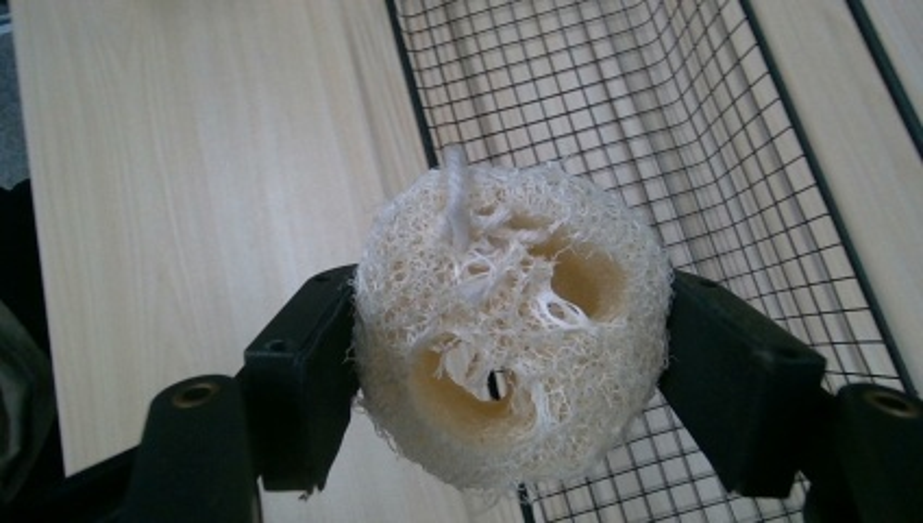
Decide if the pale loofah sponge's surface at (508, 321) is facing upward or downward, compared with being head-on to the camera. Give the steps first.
Normal (right, down, forward): [-0.01, 0.08, -1.00]
Result: downward
